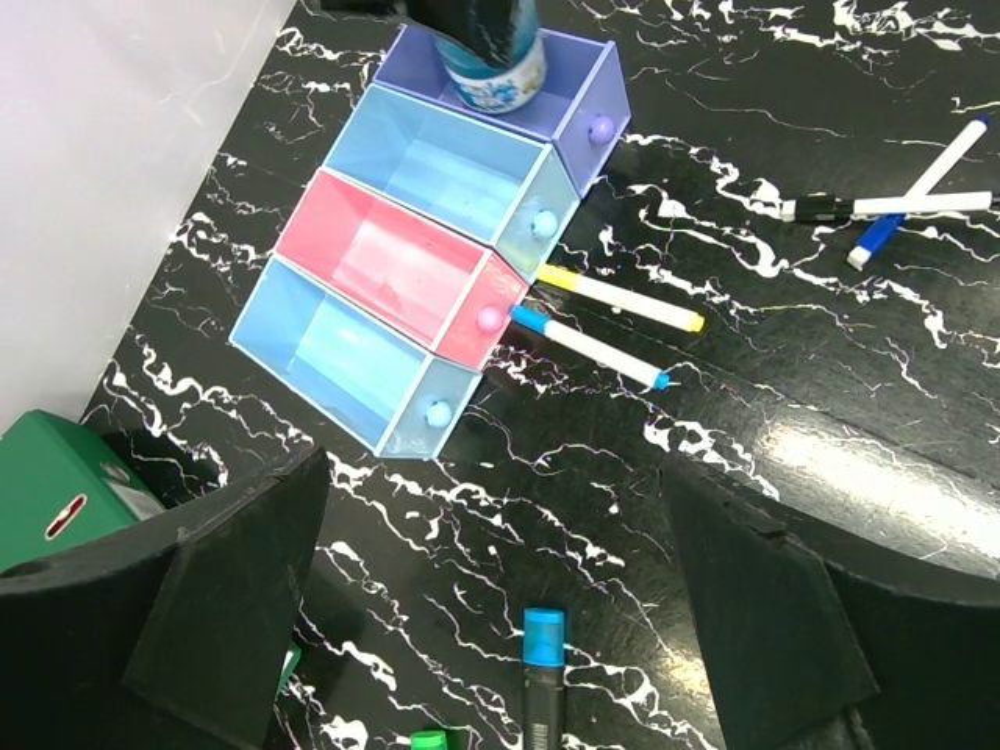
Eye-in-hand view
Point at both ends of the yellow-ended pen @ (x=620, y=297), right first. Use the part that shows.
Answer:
(x=703, y=325) and (x=540, y=271)
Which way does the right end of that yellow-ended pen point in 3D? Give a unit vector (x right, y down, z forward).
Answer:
[0.85, 0.35, -0.40]
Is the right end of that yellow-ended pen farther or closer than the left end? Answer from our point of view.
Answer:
closer
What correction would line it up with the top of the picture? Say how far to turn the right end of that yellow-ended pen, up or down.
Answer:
turn it up by 18°
